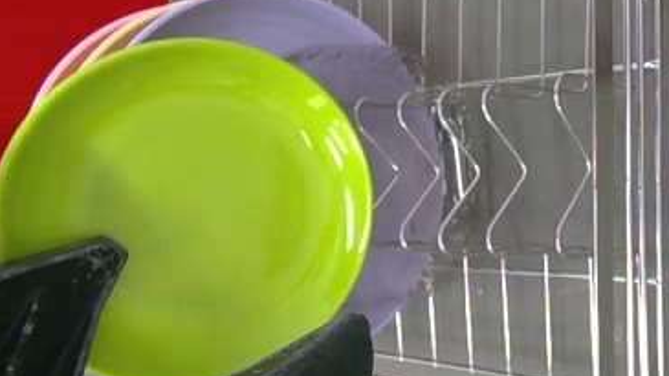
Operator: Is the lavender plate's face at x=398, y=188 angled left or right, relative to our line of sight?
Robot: right
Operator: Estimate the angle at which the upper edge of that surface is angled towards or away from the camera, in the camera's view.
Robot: away by 1 degree
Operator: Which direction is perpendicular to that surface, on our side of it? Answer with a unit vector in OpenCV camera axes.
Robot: (0.63, -0.02, -0.78)
